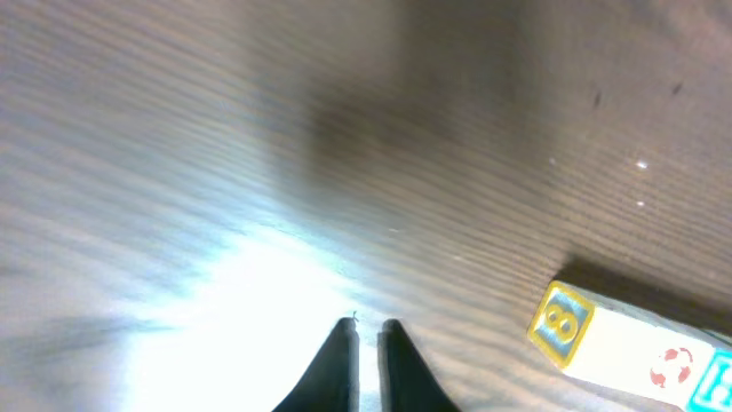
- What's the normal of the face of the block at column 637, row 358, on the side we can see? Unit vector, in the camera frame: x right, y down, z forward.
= x=0.13, y=0.18, z=-0.98
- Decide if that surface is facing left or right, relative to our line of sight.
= right
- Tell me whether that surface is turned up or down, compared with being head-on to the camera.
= down
